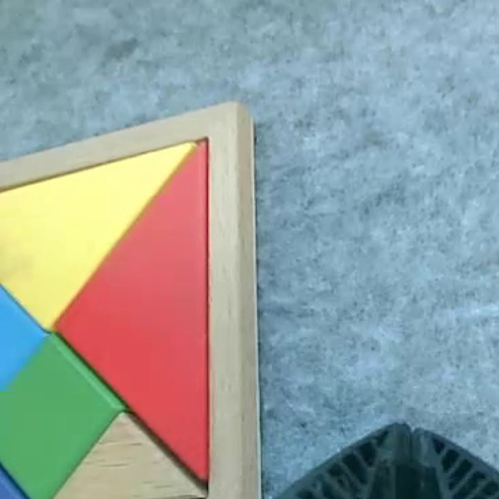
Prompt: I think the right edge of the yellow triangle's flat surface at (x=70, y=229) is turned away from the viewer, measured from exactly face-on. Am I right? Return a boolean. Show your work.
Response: Normal (right, down, forward): [-0.51, -0.36, -0.78]
Result: false

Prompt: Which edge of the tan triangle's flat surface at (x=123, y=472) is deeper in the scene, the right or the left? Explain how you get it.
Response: Normal (right, down, forward): [-0.51, -0.30, -0.81]
Result: left

